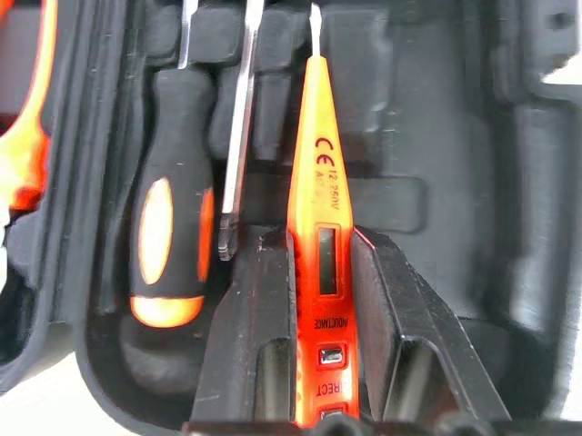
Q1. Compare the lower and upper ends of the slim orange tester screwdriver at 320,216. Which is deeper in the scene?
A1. Upper.

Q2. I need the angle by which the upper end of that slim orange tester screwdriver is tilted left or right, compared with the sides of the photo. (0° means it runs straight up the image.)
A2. Left by 2°.

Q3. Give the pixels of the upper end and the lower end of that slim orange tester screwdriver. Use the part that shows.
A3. 312,5 and 327,425

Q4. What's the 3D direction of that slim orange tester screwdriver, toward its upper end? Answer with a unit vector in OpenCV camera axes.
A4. x=-0.01, y=-0.97, z=0.26

